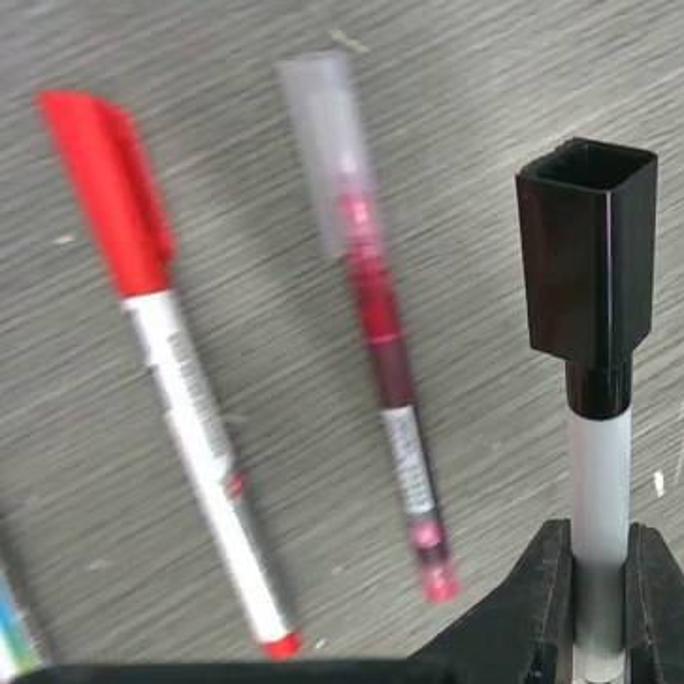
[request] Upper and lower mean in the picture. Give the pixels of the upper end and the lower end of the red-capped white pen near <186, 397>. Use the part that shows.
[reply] <77, 89> and <280, 660>
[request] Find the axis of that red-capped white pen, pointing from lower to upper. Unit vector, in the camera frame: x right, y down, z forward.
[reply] [-0.22, -0.96, -0.16]
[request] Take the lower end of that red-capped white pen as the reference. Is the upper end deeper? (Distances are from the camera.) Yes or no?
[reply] no
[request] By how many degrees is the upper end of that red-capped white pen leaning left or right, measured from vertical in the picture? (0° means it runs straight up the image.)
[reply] 20 degrees left
